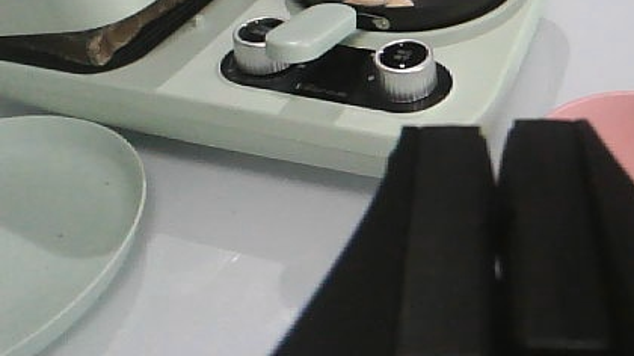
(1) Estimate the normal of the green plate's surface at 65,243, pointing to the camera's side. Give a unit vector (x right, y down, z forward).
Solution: (-0.15, -0.74, -0.66)
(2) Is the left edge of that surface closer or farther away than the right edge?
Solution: Farther away
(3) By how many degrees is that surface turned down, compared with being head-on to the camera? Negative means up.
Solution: -48
